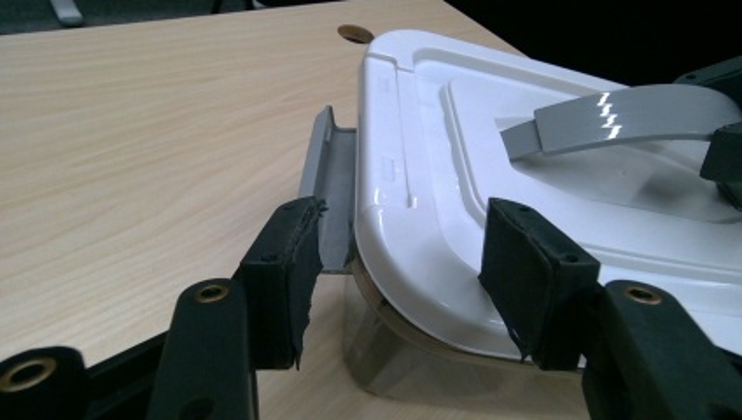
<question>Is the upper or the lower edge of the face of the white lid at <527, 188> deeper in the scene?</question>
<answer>Upper</answer>
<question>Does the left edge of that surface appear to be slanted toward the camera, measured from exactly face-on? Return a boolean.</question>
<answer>True</answer>
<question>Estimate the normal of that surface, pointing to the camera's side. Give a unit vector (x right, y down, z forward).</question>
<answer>[0.25, -0.57, -0.78]</answer>
